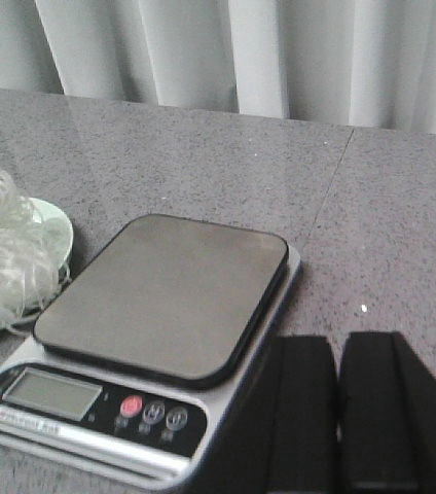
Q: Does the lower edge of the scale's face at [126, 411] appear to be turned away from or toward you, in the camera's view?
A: toward
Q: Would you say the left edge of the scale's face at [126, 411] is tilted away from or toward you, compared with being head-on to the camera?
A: away
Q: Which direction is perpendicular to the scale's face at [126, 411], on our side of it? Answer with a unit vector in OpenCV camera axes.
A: [-0.16, -0.70, -0.69]
